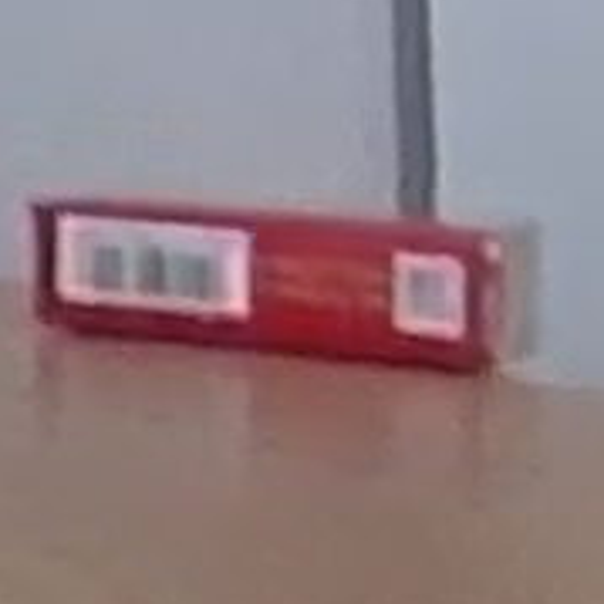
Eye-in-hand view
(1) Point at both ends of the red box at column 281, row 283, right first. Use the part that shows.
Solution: column 527, row 312 and column 32, row 259
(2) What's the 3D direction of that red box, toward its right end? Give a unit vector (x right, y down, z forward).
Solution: x=0.97, y=0.07, z=-0.25
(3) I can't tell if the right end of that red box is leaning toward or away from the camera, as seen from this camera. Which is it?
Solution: Toward.
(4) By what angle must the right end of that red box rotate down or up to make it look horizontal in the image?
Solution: Turn it up by 6°.
